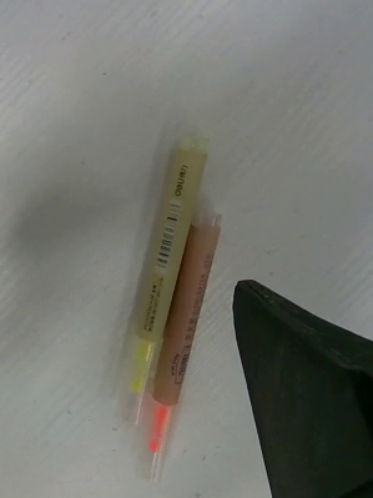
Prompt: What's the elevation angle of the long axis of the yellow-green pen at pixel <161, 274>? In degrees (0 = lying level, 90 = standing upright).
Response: 1 degree

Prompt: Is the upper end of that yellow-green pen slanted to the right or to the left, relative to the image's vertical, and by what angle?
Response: 13 degrees to the right

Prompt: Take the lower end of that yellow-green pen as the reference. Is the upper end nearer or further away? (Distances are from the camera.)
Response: Nearer

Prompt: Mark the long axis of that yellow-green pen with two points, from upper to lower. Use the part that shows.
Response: <192, 134> and <128, 419>

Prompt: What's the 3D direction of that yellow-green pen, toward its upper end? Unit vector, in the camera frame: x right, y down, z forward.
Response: x=0.22, y=-0.95, z=-0.23

